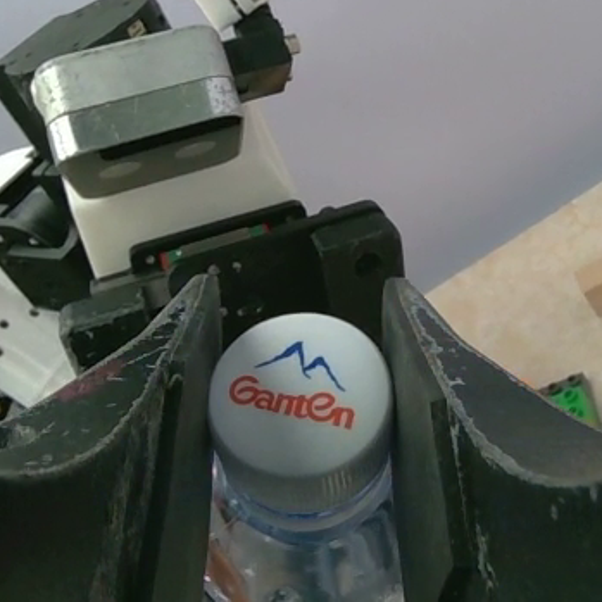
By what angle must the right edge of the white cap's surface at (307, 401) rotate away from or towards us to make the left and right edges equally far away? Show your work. Normal (right, down, forward): [-0.08, -0.54, -0.84]
Result: turn it 5° away from us
